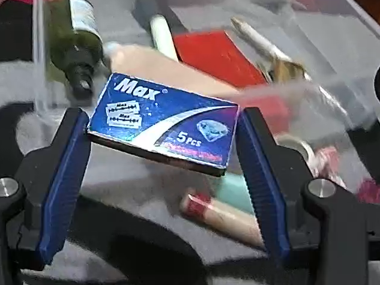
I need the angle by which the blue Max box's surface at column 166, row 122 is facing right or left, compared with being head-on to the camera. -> right by 3°
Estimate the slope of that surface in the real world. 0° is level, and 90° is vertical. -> 13°
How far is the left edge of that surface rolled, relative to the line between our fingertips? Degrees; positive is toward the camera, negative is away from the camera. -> 2
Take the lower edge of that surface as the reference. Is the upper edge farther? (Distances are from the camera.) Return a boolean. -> true
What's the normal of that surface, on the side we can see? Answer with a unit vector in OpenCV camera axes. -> x=0.10, y=-0.43, z=-0.90
